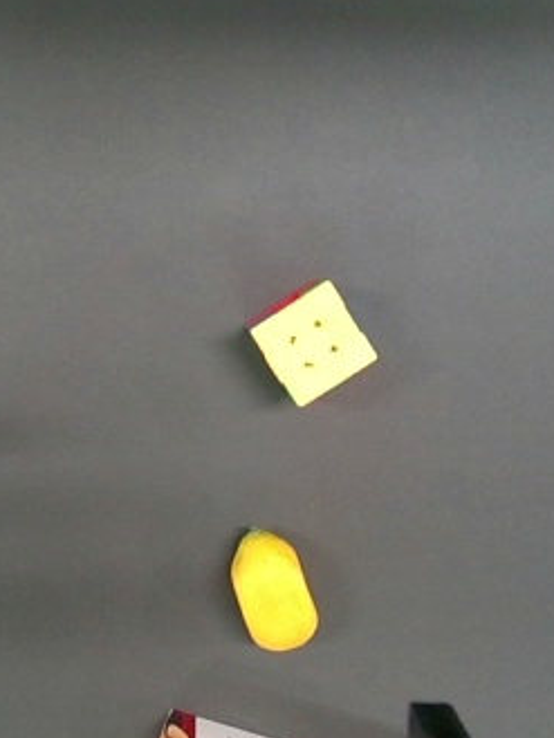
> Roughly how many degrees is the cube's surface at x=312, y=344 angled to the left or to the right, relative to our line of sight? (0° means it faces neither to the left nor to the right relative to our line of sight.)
10° right
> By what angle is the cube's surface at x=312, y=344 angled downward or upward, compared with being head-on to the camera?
8° down
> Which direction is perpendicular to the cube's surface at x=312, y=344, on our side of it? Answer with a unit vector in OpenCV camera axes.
[0.14, 0.16, -0.98]
